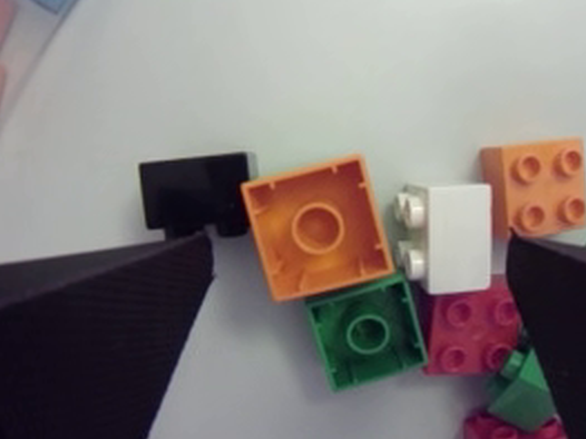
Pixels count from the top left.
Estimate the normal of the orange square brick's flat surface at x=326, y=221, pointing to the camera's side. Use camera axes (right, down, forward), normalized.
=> [-0.07, 0.18, -0.98]
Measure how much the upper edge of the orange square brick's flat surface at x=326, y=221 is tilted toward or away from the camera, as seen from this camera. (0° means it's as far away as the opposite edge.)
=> 11 degrees toward the camera
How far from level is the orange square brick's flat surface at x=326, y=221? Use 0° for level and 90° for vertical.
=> 5 degrees
